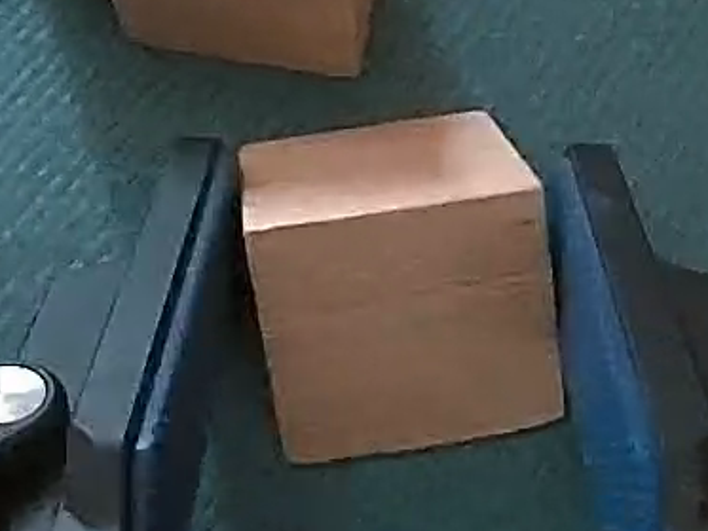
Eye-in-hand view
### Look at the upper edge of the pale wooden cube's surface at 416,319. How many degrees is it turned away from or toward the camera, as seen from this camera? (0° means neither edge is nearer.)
toward by 23°

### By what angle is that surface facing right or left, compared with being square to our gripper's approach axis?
right by 6°

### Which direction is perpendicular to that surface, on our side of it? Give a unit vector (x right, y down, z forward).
(0.08, 0.35, -0.93)

